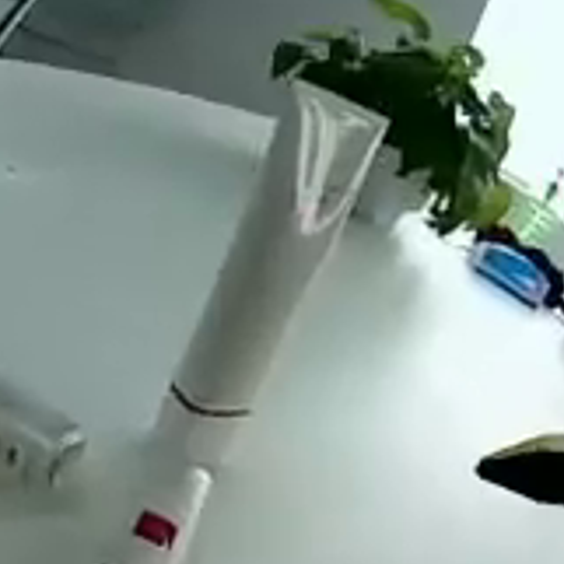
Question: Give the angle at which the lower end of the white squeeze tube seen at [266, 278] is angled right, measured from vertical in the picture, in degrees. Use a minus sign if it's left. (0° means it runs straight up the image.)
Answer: -26

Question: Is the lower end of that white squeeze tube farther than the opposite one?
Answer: yep

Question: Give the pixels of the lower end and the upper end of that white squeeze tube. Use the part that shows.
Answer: [178, 455] and [347, 100]

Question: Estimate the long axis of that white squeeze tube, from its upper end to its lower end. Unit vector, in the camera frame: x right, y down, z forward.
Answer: x=-0.44, y=0.86, z=0.24

